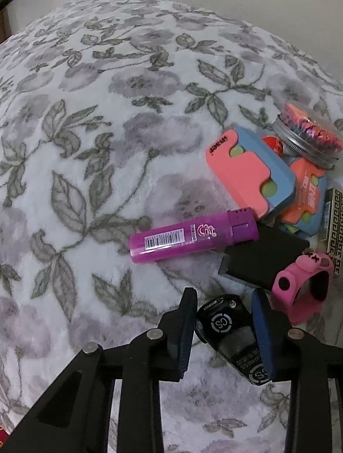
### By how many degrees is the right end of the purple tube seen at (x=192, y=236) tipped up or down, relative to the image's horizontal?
up by 13 deg

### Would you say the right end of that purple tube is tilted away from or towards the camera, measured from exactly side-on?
towards

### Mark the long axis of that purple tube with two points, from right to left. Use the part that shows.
(x=256, y=222) and (x=129, y=252)

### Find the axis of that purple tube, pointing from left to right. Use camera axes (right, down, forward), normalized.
(0.92, -0.23, -0.32)

